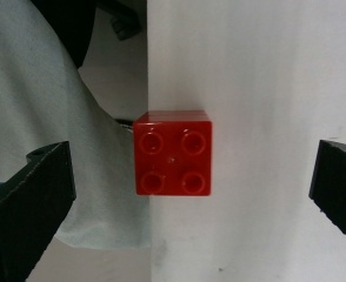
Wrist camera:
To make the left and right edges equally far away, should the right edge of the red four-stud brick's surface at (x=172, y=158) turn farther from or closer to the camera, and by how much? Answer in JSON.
{"turn": "none", "degrees": 0}
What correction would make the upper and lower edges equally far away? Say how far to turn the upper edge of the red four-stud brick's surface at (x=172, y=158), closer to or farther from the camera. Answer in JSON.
{"turn": "farther", "degrees": 17}
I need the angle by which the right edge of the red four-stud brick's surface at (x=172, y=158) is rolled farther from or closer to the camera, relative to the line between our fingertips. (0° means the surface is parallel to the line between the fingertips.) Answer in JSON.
{"direction": "closer", "degrees": 2}
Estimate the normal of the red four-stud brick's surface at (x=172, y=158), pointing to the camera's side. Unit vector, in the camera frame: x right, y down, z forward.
(0.00, 0.23, -0.97)
